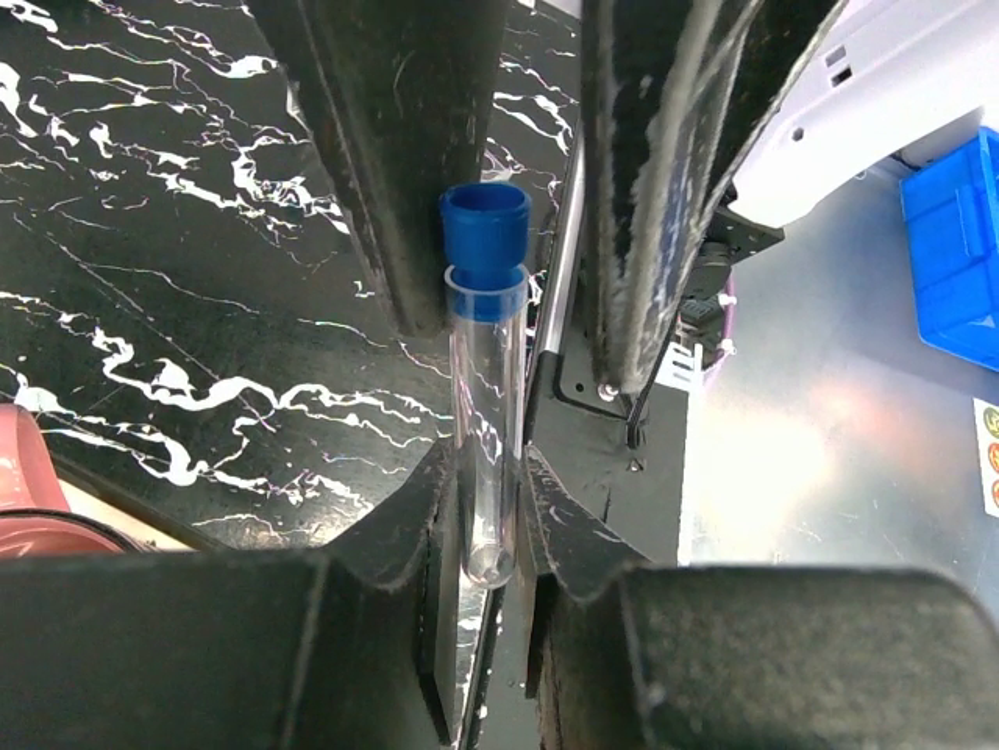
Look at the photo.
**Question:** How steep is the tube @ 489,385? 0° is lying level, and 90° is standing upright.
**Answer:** 51 degrees

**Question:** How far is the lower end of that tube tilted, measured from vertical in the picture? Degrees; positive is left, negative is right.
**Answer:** 0

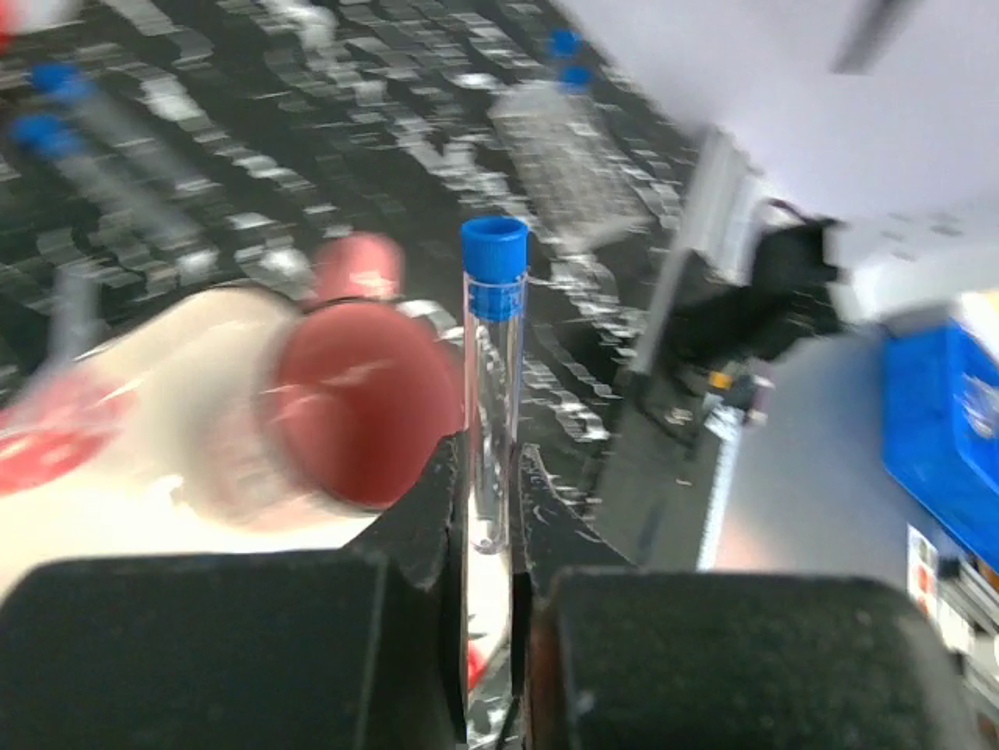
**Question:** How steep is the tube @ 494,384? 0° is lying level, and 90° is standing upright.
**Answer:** 39 degrees

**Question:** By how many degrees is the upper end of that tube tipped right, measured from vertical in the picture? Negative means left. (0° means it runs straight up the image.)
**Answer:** 1

